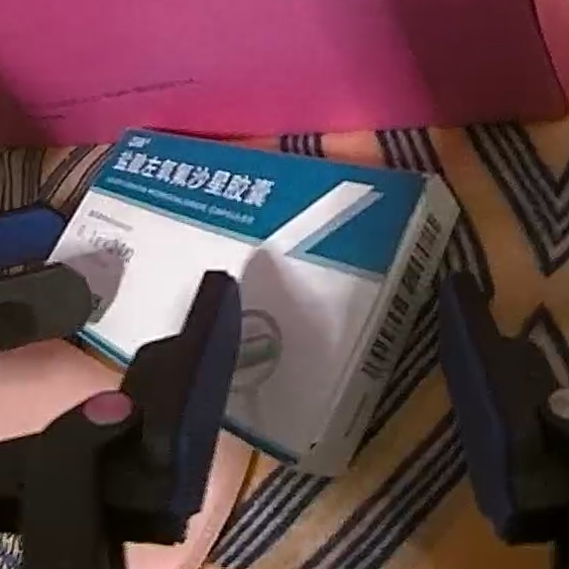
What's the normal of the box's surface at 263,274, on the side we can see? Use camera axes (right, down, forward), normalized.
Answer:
x=-0.56, y=-0.34, z=-0.76
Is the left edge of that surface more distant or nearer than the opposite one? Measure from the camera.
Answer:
More distant.
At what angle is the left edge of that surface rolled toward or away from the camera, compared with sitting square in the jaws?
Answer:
30 degrees away from the camera.
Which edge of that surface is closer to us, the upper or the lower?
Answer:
The lower edge.
